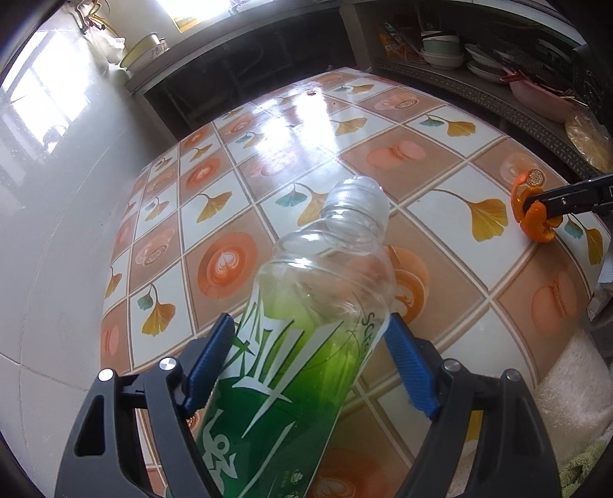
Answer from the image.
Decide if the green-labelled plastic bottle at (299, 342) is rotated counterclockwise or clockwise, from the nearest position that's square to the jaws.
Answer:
clockwise
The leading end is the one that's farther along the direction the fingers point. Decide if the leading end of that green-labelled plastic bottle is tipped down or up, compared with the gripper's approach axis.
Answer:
up
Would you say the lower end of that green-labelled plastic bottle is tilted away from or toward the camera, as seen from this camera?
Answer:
toward the camera
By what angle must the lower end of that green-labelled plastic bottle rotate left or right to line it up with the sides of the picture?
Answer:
turn it 25 degrees right
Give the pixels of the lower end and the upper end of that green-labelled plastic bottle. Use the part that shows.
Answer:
(221, 496) and (369, 177)
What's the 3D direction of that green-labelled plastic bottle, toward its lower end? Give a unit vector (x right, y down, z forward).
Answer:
x=-0.40, y=0.77, z=-0.50
